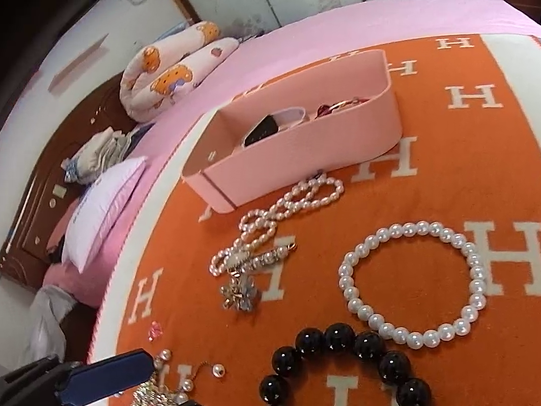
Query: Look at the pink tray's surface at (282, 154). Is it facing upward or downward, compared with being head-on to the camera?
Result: downward
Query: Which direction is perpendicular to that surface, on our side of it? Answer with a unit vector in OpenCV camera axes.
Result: [-0.10, 0.71, -0.70]
